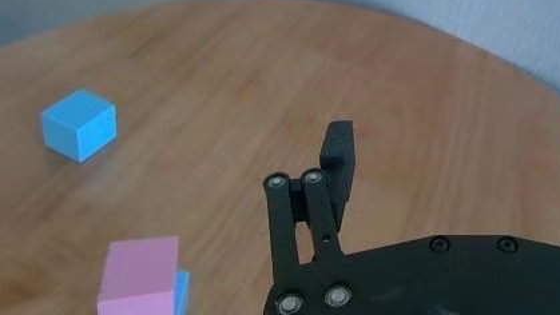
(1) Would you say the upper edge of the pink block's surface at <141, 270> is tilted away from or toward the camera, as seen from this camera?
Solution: away from the camera
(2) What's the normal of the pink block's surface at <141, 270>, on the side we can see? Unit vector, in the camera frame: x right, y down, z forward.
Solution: x=0.06, y=-0.70, z=-0.71
